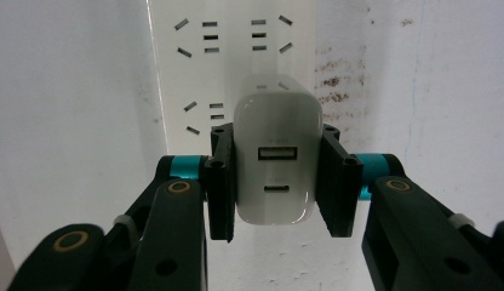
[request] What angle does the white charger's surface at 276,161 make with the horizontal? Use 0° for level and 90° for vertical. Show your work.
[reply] Normal (right, down, forward): x=0.02, y=0.31, z=-0.95
Up: x=0.10, y=0.29, z=-0.95
Result: 5 deg
